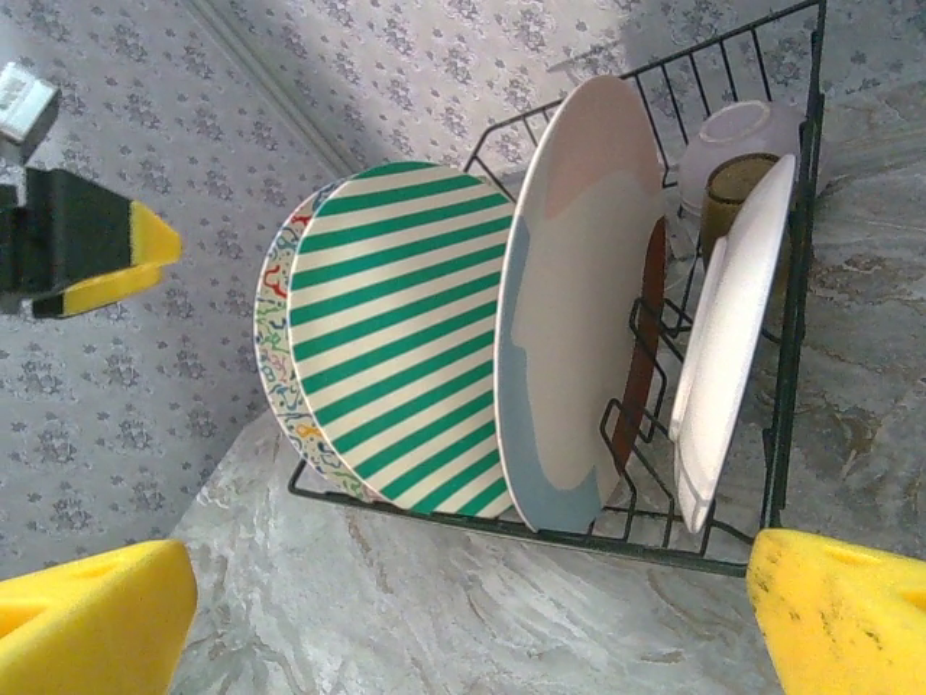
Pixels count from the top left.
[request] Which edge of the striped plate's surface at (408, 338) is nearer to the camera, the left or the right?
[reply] left
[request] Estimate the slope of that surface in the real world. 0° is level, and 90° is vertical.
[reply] 78°
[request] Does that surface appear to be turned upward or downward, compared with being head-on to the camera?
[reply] up
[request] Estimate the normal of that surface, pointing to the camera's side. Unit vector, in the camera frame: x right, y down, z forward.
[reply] x=0.61, y=-0.20, z=-0.77
